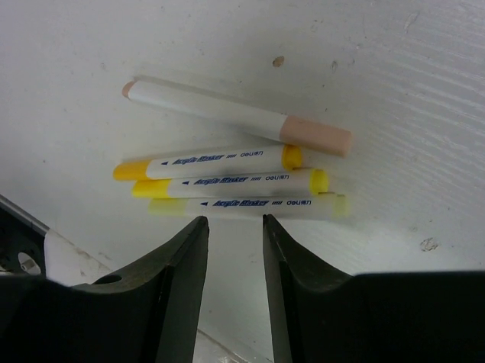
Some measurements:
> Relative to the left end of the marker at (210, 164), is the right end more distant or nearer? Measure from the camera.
Nearer.
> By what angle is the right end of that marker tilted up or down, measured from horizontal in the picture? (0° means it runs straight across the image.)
5 deg up.
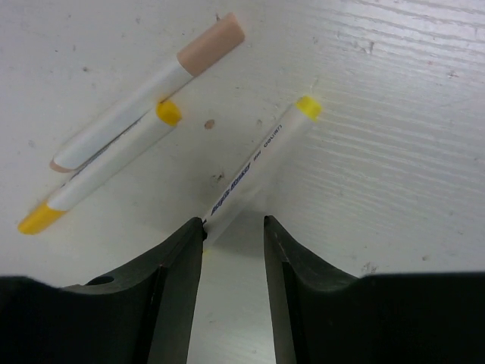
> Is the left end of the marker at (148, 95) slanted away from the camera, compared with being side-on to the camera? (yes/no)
Yes.
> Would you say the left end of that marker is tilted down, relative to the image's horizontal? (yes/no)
Yes.
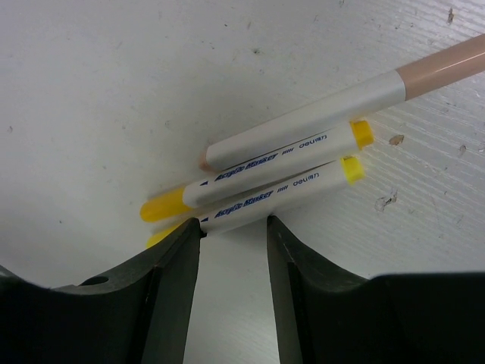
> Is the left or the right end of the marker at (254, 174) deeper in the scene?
Left.
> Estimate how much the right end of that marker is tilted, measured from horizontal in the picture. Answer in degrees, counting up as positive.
21
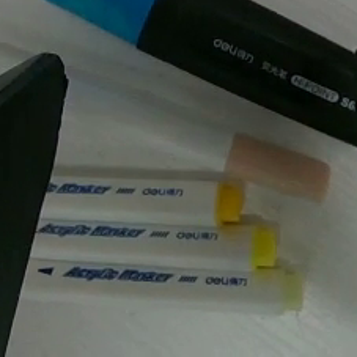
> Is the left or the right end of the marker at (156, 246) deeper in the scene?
Left.
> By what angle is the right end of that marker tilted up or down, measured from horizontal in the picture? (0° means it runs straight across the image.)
4 deg down.
